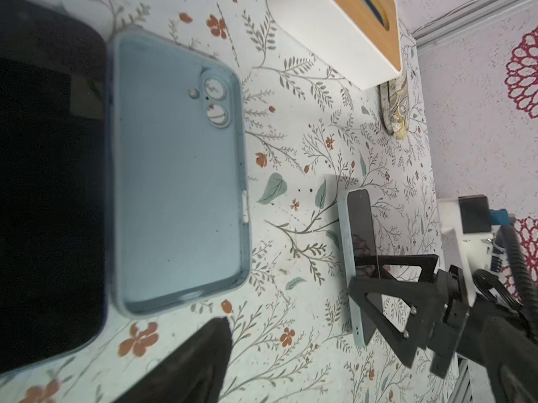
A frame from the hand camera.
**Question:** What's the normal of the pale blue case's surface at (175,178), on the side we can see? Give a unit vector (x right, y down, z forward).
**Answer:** (0.59, -0.12, -0.80)

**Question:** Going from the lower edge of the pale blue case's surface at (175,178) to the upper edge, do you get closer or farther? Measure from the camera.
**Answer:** Farther

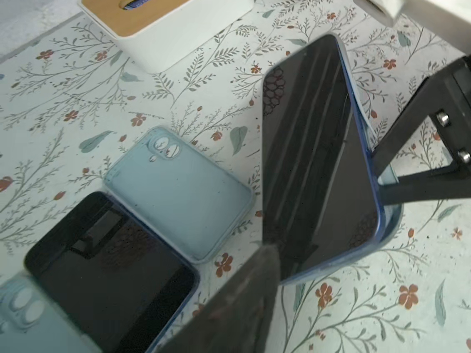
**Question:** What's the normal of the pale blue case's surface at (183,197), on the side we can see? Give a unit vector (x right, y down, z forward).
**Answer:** (-0.38, -0.36, -0.85)

